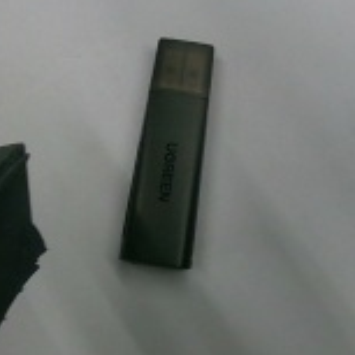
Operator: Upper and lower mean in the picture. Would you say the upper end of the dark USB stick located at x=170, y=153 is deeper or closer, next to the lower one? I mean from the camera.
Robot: deeper
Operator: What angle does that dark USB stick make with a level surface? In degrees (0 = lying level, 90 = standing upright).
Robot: 2 degrees
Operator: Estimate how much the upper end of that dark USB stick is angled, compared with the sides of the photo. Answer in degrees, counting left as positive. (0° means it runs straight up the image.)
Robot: -9
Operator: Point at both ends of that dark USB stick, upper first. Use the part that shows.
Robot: x=188, y=42 and x=152, y=265
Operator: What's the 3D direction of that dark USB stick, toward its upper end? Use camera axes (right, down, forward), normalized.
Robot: (0.15, -0.97, 0.18)
